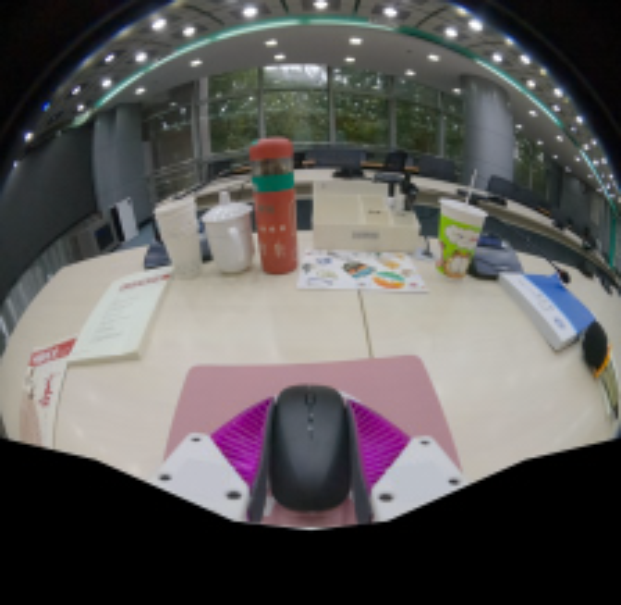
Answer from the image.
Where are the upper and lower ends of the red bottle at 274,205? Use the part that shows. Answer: 271,139 and 279,273
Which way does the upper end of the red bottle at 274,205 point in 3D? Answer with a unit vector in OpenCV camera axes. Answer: x=-0.02, y=-0.84, z=-0.54
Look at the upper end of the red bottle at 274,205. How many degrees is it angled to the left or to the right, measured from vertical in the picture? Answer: 4° to the left
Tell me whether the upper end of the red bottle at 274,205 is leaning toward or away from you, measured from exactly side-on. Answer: toward me
